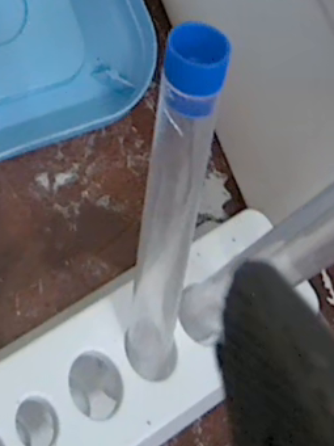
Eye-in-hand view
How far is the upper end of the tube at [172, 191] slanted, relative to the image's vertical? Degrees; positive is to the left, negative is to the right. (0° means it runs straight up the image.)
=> -9
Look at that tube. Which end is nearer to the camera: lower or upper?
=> the upper end
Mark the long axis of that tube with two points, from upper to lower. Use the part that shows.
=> [197, 22] and [143, 378]
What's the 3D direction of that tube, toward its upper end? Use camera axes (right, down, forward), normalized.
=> [0.13, -0.59, -0.80]
